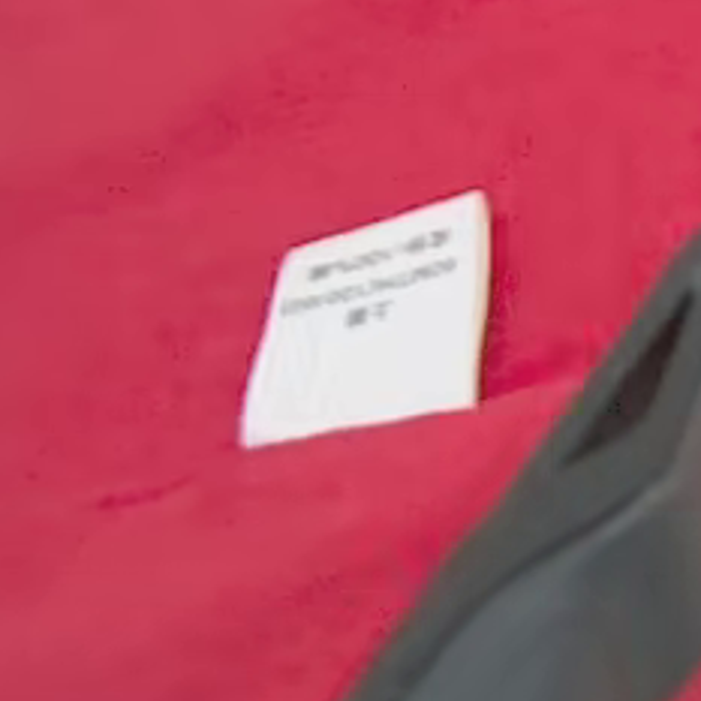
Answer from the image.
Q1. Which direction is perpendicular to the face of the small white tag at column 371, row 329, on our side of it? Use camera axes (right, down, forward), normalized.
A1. [-0.48, -0.55, -0.68]

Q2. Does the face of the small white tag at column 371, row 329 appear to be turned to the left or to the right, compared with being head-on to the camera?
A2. to the left

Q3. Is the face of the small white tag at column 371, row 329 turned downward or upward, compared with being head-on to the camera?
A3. upward

